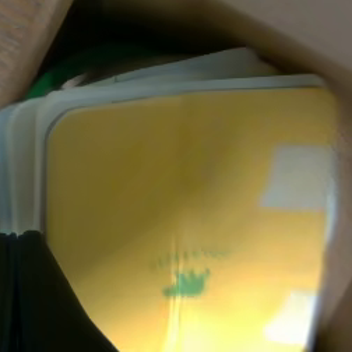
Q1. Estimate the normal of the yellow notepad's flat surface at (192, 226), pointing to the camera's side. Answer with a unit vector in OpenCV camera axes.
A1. [0.44, 0.21, -0.87]

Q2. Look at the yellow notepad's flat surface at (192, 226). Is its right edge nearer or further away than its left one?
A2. Further away.

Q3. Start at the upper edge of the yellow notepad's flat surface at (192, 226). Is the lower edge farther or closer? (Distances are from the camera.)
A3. Farther.

